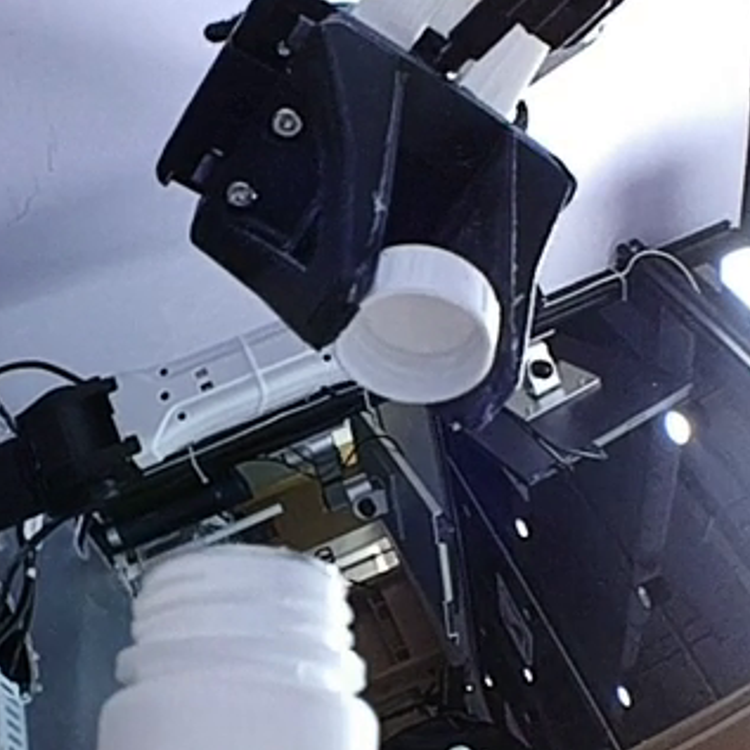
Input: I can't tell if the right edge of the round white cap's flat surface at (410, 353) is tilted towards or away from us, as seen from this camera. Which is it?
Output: Towards us.
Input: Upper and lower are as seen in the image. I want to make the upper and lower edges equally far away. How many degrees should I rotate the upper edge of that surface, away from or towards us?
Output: Turn it 47° away from us.
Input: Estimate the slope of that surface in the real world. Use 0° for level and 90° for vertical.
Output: 59°.
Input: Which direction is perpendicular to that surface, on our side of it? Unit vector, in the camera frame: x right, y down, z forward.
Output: [-0.16, 0.74, -0.66]
